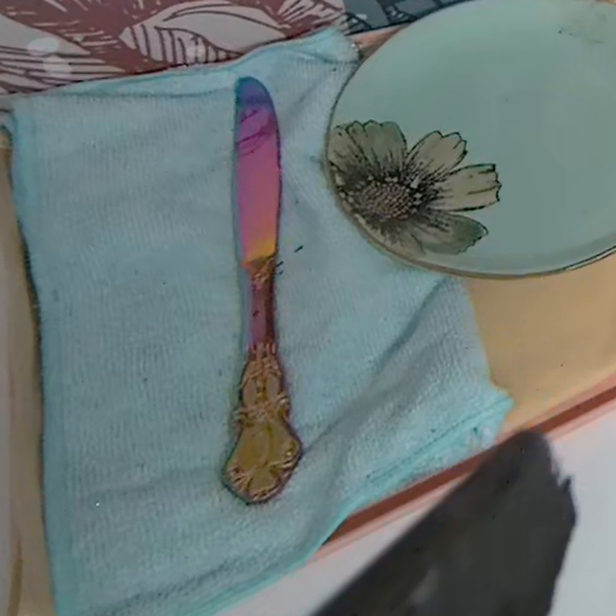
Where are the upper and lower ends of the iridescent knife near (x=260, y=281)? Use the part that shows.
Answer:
(x=252, y=77) and (x=269, y=500)
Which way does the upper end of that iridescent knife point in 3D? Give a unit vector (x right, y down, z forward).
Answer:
[-0.13, -0.82, 0.56]
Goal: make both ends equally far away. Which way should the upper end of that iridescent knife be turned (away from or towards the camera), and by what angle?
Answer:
Turn it towards the camera by 37°.
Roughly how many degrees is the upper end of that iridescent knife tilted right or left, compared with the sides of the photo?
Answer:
Left by 2°.
